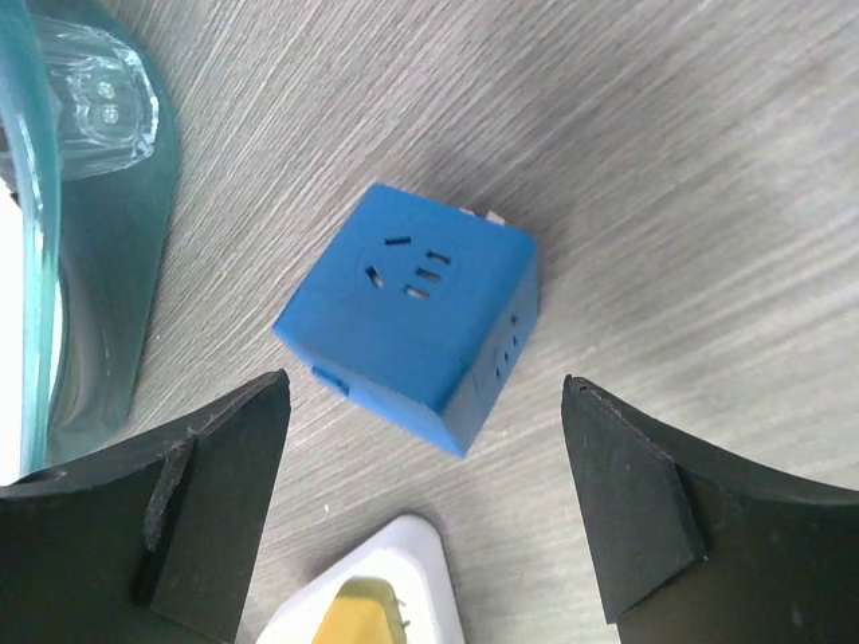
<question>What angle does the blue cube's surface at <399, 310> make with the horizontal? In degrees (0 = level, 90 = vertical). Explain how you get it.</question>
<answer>Normal (right, down, forward): (-0.17, -0.42, -0.89)
Up: (-0.49, 0.32, -0.81)
Result: 48°</answer>
